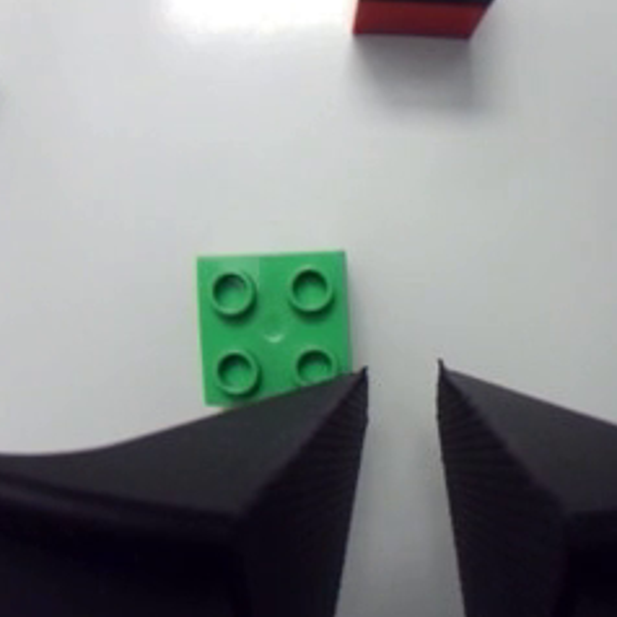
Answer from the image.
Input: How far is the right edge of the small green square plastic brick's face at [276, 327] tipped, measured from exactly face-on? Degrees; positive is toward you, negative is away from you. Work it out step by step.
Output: Normal (right, down, forward): x=0.06, y=0.04, z=-1.00
Result: 0
